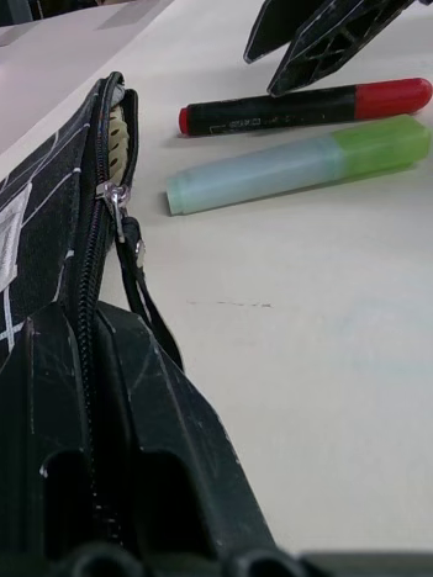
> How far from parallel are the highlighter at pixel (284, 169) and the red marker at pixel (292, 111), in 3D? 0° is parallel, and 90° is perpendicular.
21°
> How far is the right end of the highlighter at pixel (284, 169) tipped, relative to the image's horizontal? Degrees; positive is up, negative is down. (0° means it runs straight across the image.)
14
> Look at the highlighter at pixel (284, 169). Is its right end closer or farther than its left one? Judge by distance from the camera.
farther
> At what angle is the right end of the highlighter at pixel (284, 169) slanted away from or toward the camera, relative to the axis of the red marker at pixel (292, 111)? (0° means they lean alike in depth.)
away by 17°
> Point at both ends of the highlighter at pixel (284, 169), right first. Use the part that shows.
(430, 134) and (168, 197)
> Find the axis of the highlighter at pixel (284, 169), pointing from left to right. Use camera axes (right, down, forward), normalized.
x=0.98, y=-0.20, z=0.08
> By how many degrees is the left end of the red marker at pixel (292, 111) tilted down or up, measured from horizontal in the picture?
down by 6°
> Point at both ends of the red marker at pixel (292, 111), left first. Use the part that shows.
(179, 123) and (432, 95)
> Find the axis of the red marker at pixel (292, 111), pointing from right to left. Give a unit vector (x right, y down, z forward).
x=-0.98, y=-0.06, z=0.17
